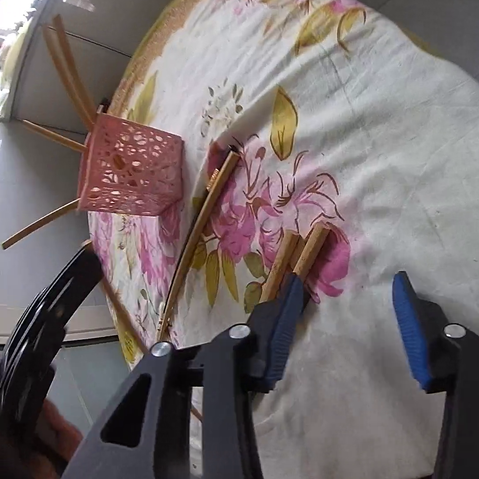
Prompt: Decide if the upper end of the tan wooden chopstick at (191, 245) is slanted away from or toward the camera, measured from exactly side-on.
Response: toward

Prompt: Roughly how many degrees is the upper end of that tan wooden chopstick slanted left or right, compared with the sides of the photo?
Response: right by 22 degrees

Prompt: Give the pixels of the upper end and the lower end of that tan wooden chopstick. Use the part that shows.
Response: (235, 152) and (159, 341)

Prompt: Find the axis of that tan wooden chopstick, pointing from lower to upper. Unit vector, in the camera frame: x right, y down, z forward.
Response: x=0.42, y=-0.76, z=-0.49

